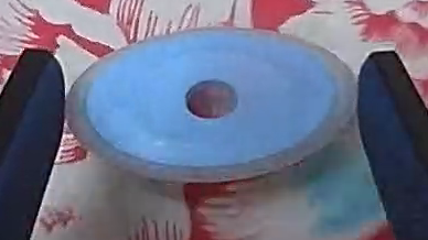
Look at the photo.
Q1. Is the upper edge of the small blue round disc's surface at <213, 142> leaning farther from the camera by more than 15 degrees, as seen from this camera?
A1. Yes

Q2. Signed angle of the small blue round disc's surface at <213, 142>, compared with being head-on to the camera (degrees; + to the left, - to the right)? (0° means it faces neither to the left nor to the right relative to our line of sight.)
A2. 6

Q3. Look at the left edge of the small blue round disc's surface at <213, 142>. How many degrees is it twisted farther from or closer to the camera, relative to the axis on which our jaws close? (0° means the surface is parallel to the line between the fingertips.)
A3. 6 degrees farther

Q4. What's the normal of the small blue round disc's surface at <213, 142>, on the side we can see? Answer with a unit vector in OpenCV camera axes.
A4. x=-0.10, y=-0.49, z=-0.87

